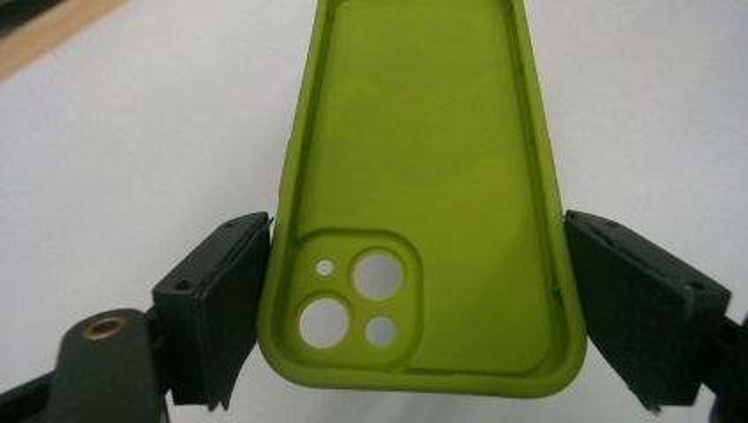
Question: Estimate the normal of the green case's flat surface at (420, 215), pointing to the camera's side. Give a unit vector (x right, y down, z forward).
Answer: x=-0.04, y=-0.46, z=-0.89

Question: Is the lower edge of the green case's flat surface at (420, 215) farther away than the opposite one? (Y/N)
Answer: N

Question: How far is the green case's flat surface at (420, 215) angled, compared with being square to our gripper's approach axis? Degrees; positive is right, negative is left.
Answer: -3

